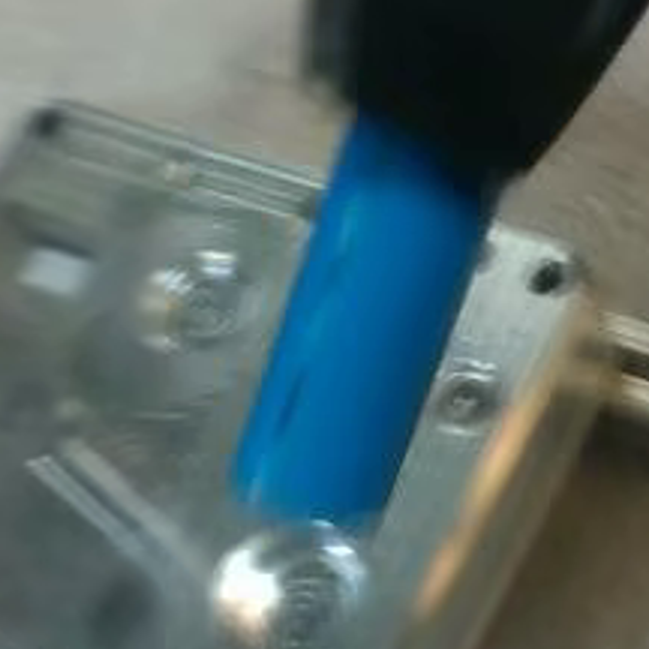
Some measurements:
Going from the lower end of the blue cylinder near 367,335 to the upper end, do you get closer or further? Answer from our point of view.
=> Closer.
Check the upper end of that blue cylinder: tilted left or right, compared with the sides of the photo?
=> Right.
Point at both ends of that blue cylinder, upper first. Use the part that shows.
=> 429,137 and 306,528
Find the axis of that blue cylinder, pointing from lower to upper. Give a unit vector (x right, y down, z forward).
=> x=0.28, y=-0.90, z=-0.33
